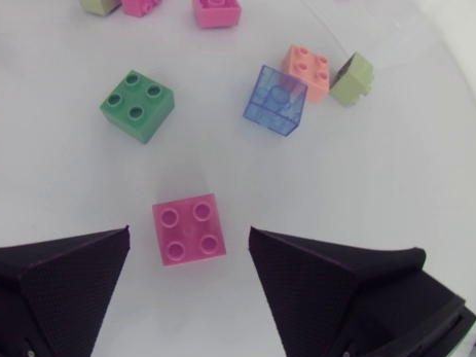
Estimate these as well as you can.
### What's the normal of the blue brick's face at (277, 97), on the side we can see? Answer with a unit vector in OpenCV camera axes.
x=0.19, y=-0.17, z=-0.97

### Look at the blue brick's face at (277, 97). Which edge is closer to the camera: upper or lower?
Lower

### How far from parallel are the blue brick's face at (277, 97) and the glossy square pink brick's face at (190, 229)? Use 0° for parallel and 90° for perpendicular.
2°

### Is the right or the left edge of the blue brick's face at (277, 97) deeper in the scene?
Right

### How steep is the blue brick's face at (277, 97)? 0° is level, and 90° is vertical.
2°

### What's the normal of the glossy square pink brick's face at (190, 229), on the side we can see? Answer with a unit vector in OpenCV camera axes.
x=0.21, y=-0.21, z=-0.95

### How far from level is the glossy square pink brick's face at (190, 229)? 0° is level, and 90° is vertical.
1°

